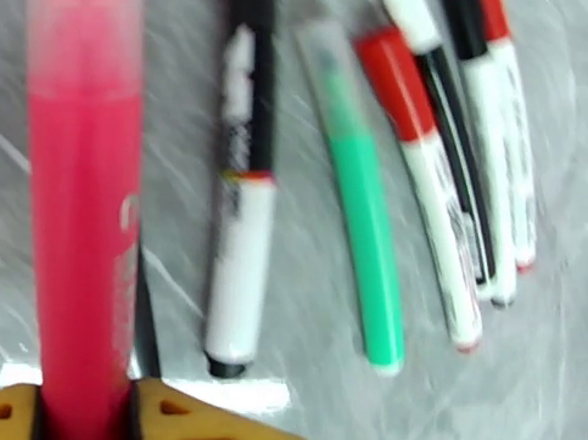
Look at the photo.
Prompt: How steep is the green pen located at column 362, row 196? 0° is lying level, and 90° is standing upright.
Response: 1 degree

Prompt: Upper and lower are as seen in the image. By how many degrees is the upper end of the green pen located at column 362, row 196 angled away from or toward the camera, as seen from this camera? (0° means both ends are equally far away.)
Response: 23 degrees toward

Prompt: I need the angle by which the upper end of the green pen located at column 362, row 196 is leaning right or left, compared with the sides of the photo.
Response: 11 degrees left

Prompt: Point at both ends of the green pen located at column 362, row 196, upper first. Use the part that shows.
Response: column 316, row 17 and column 384, row 377

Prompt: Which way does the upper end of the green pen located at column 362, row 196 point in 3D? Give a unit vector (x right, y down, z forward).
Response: [-0.23, -0.91, -0.35]

